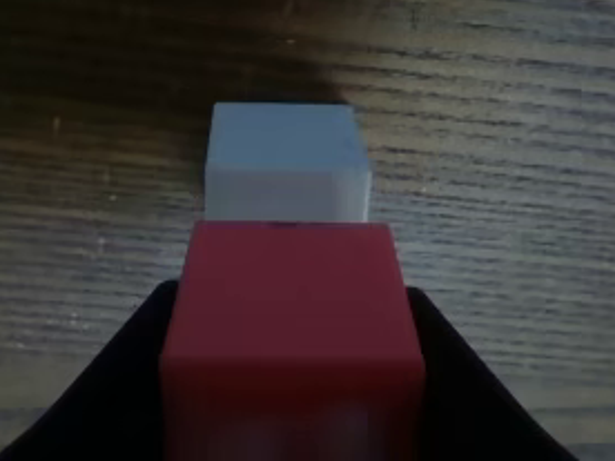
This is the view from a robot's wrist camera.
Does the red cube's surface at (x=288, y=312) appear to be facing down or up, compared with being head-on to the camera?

Up.

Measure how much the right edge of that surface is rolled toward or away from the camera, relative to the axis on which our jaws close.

0°.

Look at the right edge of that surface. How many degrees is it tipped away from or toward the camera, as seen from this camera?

Away by 2°.

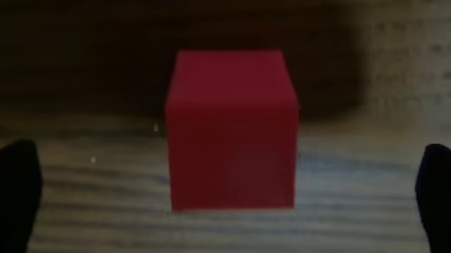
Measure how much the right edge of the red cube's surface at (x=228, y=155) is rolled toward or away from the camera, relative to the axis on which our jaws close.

Away by 2°.

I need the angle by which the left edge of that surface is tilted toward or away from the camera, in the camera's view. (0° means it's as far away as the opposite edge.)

Toward by 1°.

